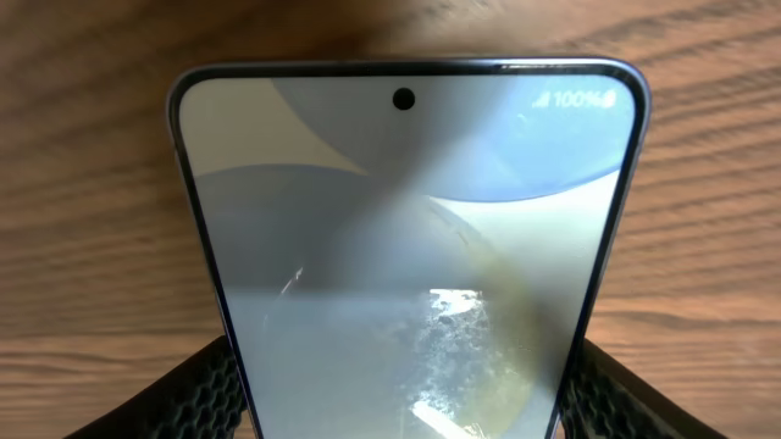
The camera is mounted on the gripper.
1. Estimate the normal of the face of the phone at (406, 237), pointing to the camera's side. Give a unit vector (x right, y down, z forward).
(-0.03, 0.43, -0.90)
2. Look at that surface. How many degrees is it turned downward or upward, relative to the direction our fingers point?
0 degrees
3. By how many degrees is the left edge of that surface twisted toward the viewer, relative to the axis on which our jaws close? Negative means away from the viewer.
-1
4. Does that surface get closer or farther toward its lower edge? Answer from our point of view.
farther
